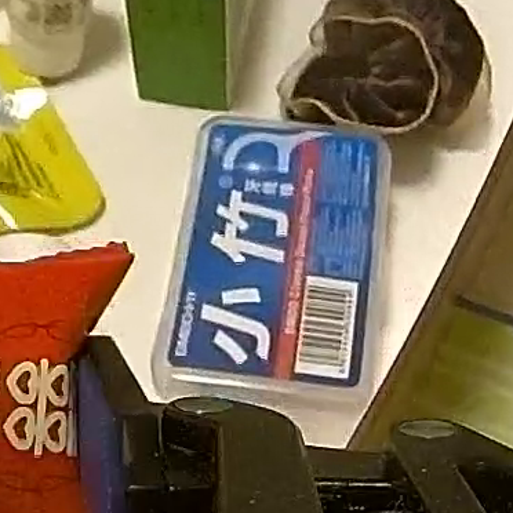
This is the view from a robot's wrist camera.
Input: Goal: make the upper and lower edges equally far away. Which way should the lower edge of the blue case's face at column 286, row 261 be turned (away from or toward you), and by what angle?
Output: turn it 29 degrees away from me
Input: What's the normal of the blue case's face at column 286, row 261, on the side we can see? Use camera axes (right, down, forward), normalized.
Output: x=0.03, y=-0.48, z=-0.87
